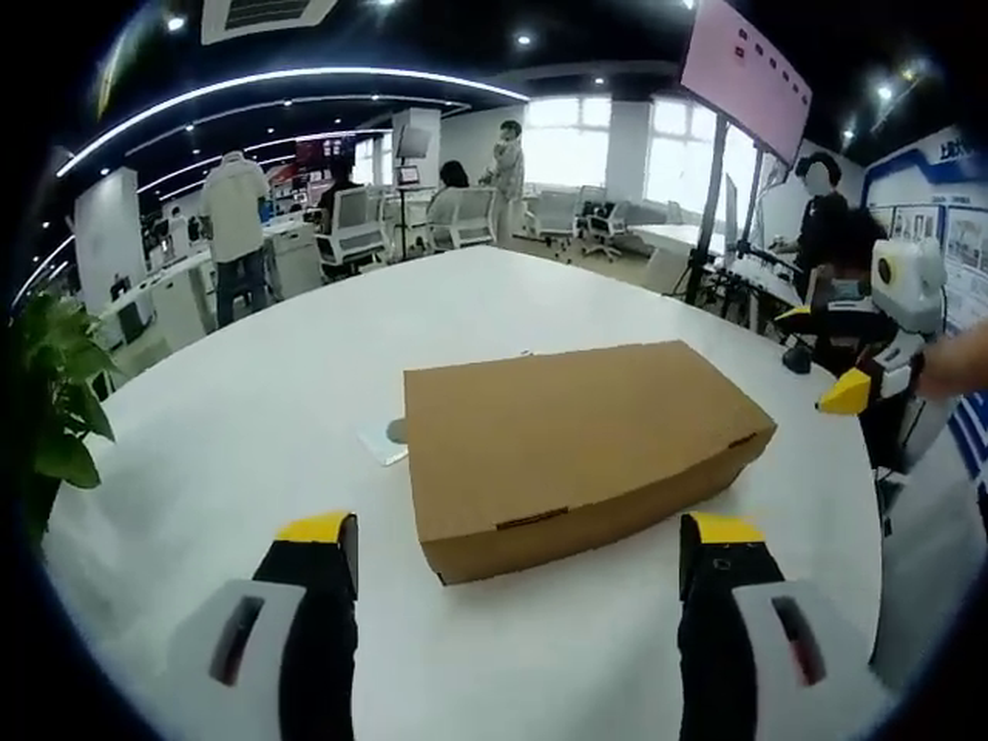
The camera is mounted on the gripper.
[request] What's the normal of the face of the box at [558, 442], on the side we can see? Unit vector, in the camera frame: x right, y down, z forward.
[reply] x=0.01, y=-0.83, z=-0.56
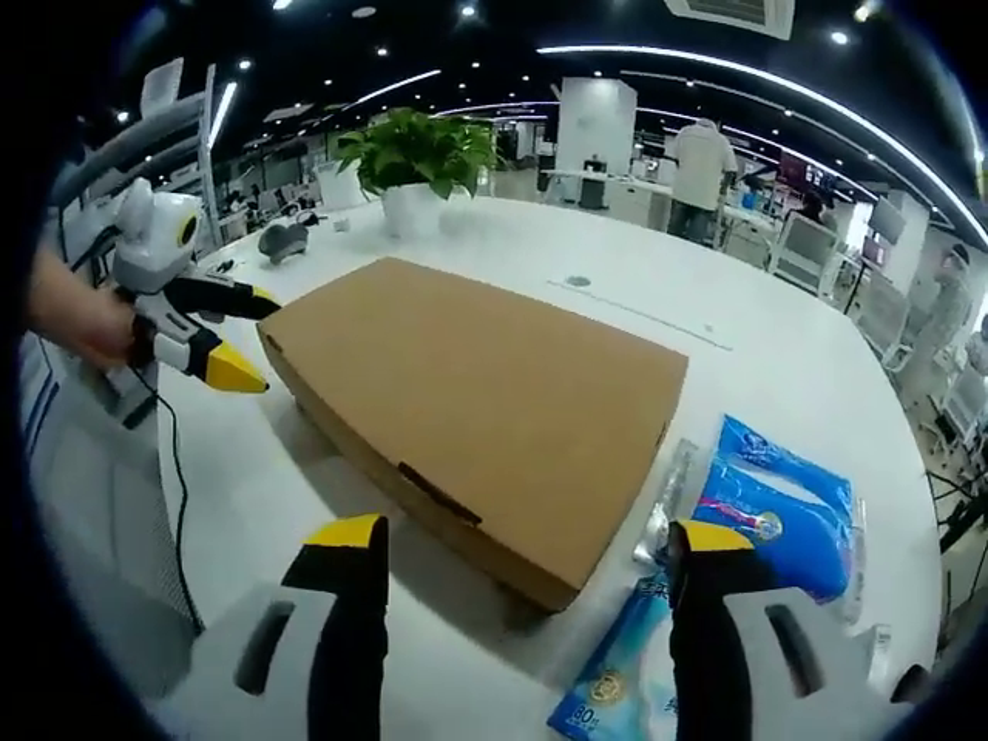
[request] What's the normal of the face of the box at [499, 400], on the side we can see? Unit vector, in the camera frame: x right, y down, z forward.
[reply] x=-0.05, y=-0.76, z=-0.65
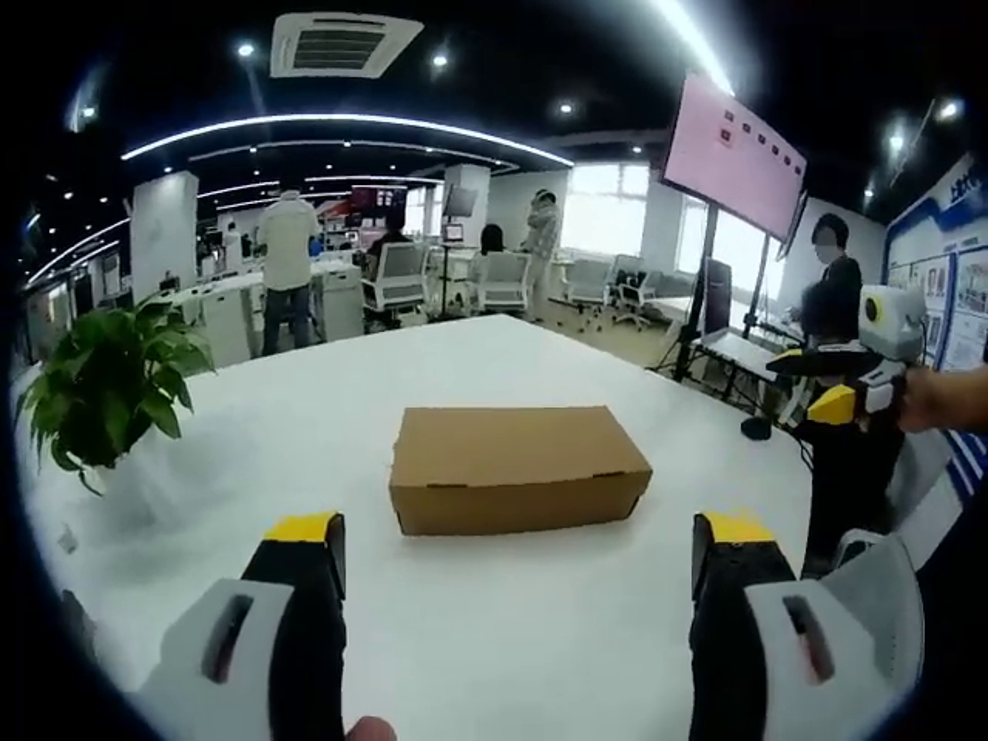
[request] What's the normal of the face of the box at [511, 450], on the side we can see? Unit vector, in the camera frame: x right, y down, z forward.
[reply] x=0.05, y=-0.91, z=-0.41
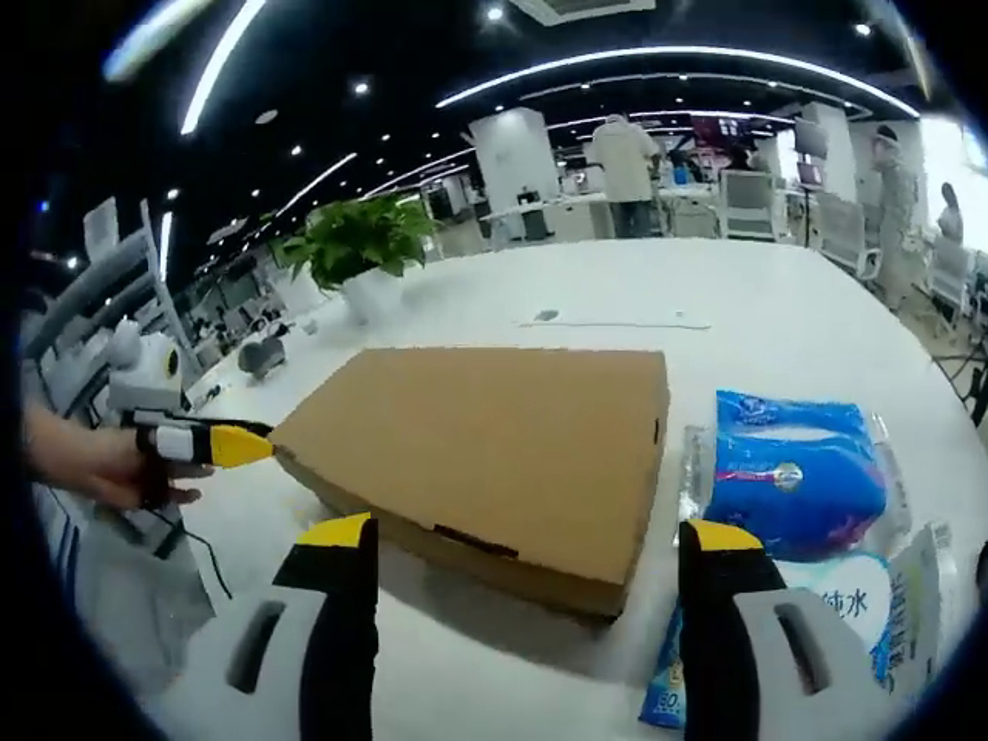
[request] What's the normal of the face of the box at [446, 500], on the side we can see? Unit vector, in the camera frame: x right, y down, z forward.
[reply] x=-0.28, y=-0.80, z=-0.53
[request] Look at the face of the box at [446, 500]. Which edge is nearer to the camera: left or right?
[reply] right
